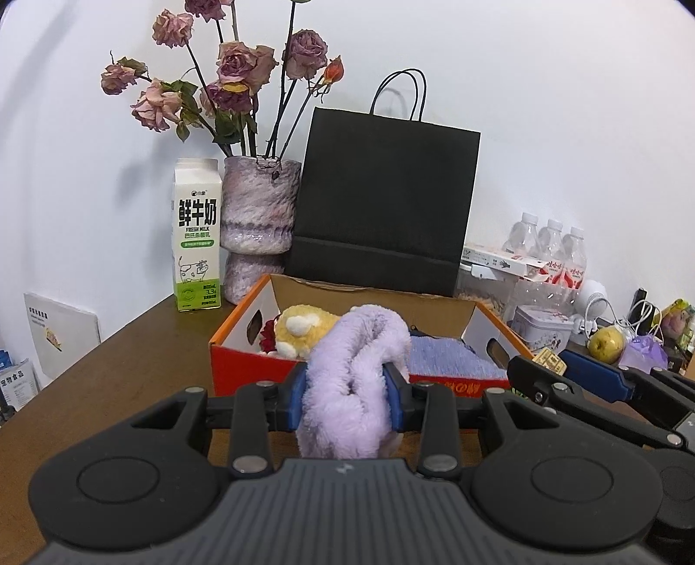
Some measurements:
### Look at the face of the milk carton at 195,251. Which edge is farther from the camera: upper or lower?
Lower

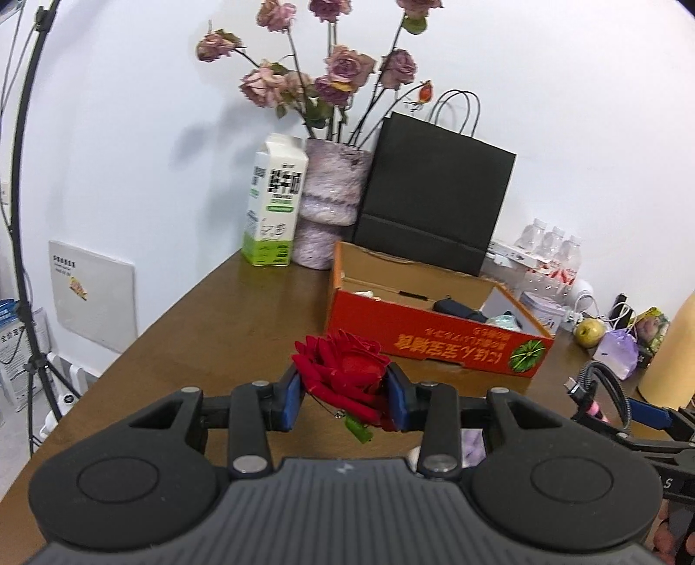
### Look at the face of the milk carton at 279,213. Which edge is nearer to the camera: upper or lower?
Upper

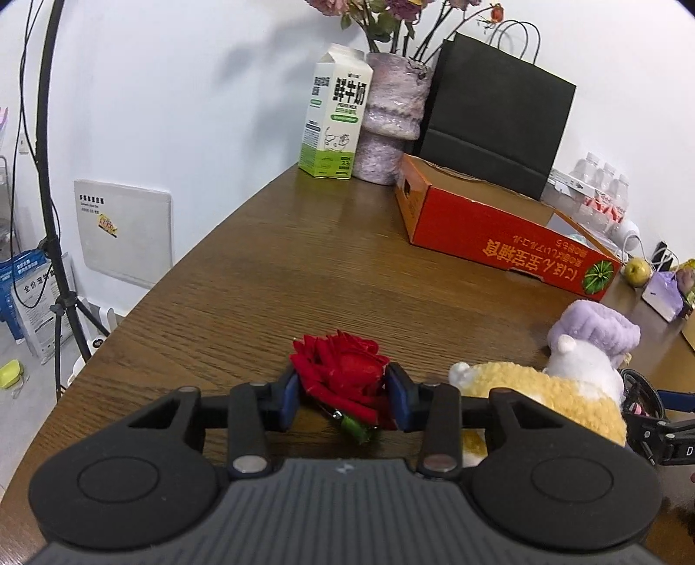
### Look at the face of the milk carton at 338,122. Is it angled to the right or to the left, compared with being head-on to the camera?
Right

